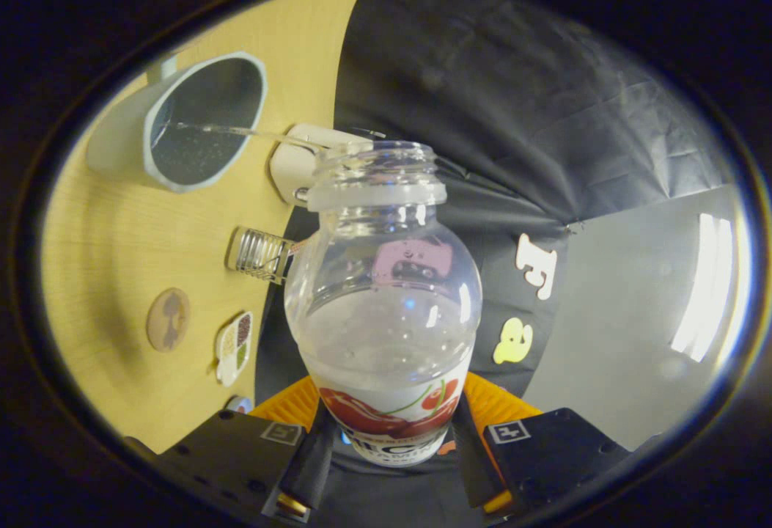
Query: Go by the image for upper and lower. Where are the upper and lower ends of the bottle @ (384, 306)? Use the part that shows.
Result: (369, 142) and (406, 466)
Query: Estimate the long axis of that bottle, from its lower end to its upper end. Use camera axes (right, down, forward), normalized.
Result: (-0.09, -1.00, -0.03)
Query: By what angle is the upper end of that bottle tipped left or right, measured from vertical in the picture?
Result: left by 7°
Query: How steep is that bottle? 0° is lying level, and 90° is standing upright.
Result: 18°
